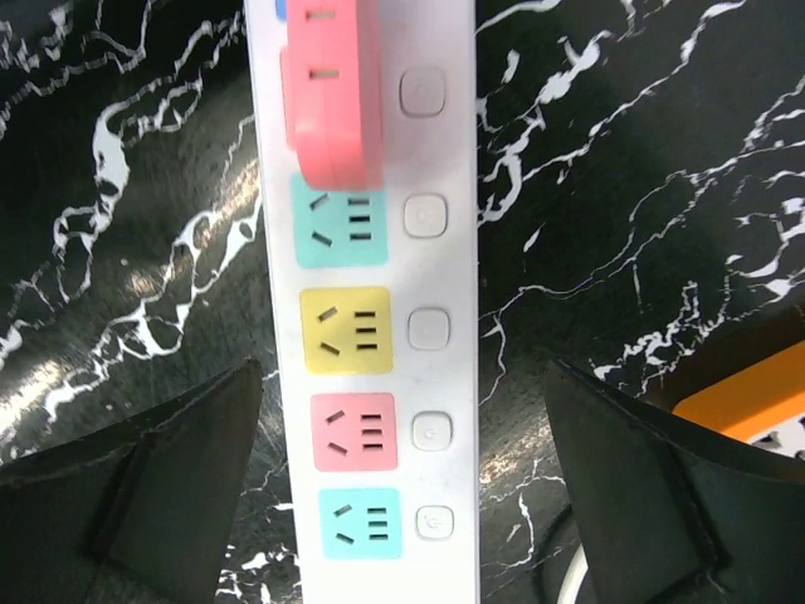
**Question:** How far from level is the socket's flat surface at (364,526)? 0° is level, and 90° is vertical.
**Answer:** 1°

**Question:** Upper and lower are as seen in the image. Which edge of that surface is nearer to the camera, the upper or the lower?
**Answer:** Upper

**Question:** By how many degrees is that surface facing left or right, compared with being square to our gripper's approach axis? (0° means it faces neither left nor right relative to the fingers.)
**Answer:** Left by 3°

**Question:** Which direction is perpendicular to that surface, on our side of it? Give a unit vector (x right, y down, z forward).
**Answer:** x=-0.06, y=0.21, z=-0.98

